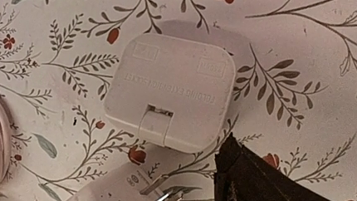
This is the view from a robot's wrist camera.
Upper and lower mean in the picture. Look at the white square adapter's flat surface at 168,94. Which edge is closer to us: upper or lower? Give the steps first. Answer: Normal (right, down, forward): (-0.17, -0.17, -0.97)
Result: lower
